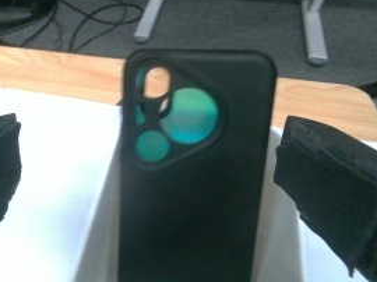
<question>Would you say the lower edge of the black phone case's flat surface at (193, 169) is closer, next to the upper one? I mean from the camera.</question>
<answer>Nope</answer>
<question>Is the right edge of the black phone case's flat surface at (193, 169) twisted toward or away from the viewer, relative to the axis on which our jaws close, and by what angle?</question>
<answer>7 degrees toward</answer>
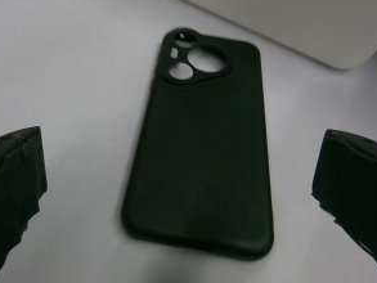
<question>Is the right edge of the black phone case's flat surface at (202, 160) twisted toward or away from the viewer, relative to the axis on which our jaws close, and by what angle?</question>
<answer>4 degrees away</answer>
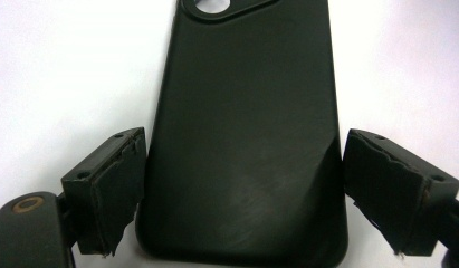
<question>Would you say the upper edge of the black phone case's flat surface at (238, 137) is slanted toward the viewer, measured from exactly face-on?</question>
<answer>Nope</answer>
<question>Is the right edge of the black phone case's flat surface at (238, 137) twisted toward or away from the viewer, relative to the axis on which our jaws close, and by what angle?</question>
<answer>1 degree away</answer>
